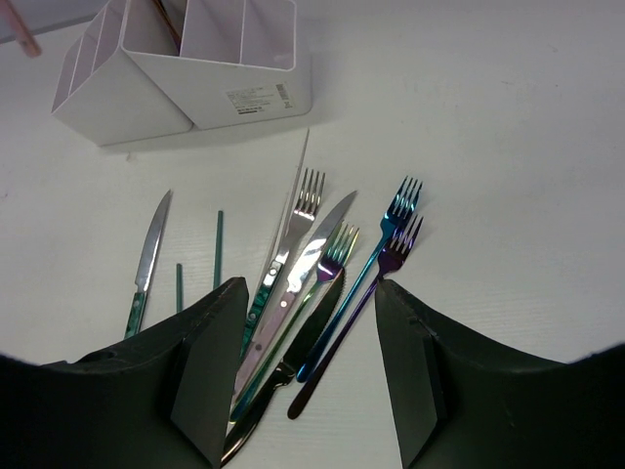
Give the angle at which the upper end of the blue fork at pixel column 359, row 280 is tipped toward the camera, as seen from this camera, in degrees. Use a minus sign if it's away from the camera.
-7
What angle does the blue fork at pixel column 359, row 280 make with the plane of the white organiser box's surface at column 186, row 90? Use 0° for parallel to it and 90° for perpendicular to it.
58°.
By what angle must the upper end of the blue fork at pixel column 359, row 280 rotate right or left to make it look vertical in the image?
Turn it 30° left.
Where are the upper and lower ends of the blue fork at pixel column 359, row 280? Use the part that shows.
column 417, row 179 and column 299, row 382
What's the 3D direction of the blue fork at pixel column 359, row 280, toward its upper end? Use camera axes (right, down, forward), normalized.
[0.52, -0.84, 0.14]
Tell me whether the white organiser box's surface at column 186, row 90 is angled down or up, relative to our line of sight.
Down.
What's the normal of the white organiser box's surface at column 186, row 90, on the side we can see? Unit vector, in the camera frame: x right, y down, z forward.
[0.00, 0.95, -0.30]
